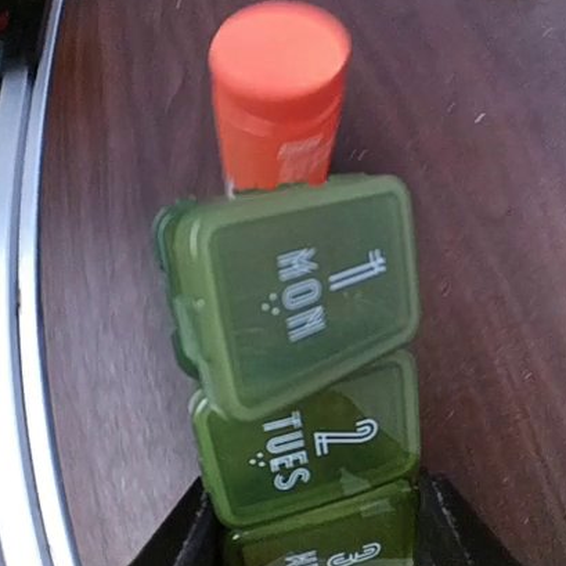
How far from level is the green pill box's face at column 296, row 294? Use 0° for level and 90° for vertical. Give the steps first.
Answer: Normal (right, down, forward): x=0.44, y=0.16, z=-0.88
Up: x=0.02, y=-0.34, z=-0.94
Result: 39 deg.
